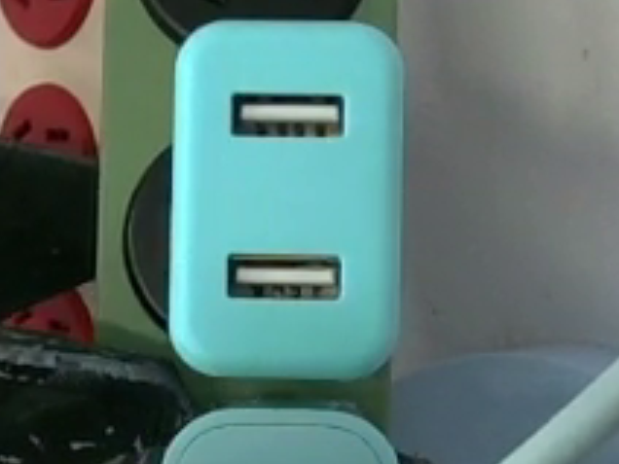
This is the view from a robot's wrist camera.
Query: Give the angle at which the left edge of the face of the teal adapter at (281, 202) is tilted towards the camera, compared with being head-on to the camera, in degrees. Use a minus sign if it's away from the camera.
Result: -4
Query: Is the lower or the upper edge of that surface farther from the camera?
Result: Upper.
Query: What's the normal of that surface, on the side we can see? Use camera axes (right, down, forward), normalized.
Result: (-0.05, -0.12, -0.99)
